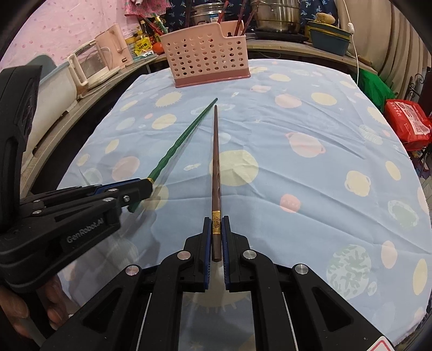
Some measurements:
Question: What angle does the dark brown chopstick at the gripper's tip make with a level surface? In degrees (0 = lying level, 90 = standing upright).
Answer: 8°

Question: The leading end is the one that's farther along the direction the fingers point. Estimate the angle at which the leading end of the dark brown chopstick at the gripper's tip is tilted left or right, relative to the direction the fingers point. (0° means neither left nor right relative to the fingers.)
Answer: 1° left

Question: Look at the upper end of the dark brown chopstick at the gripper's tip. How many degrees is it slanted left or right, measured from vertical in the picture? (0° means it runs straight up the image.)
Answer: 0°

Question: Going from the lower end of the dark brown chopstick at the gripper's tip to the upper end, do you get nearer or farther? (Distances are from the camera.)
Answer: farther

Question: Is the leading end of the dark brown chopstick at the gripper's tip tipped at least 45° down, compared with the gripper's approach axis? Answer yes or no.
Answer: no

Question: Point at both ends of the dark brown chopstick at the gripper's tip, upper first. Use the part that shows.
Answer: <215, 105> and <217, 262>

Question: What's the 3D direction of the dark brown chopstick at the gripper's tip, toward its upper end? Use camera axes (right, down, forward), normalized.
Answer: (0.00, -0.70, 0.72)

